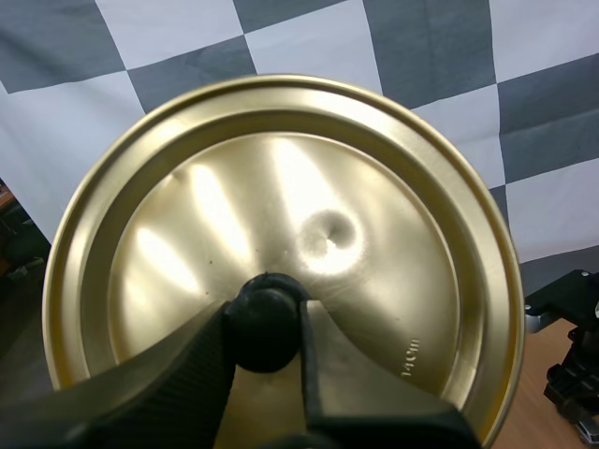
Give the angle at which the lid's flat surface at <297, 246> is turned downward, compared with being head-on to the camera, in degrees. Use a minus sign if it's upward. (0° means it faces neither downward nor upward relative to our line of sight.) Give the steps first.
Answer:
Normal (right, down, forward): x=-0.08, y=-0.07, z=-0.99
Result: 0
